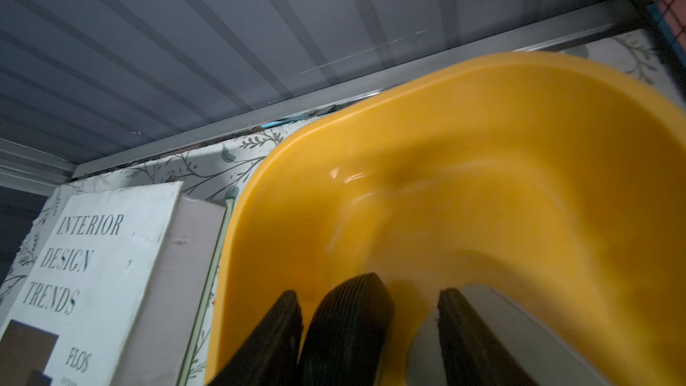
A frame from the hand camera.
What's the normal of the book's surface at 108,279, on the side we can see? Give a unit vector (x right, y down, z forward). (-0.46, -0.28, -0.84)
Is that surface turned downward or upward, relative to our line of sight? upward
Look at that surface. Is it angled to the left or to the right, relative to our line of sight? to the left
